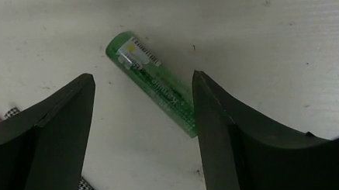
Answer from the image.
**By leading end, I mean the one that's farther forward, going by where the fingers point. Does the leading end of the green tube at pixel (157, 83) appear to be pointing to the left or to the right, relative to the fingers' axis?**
Left

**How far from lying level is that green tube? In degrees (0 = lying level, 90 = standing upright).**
0 deg

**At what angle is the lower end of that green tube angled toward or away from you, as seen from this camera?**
Away by 3 deg

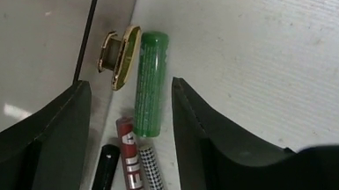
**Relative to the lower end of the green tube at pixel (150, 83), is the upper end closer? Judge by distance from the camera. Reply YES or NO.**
YES

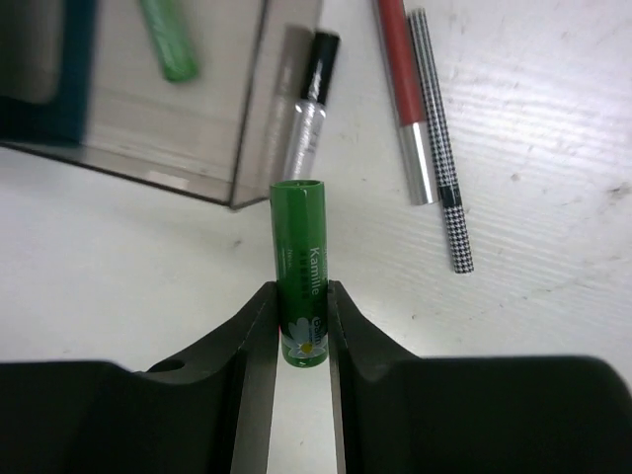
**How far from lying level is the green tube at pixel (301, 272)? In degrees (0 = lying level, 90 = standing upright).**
6 deg

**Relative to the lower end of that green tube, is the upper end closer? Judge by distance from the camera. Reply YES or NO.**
YES

